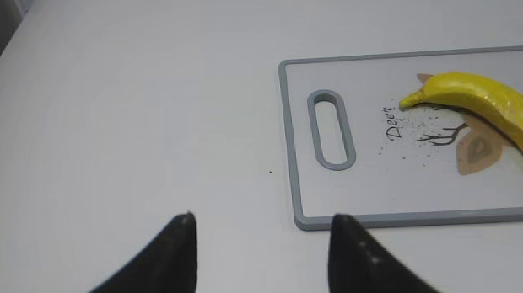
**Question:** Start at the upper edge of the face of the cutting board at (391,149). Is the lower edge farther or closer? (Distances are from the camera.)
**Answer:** closer

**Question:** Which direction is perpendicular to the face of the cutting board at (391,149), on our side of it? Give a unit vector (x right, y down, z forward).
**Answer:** [-0.06, -0.63, -0.78]

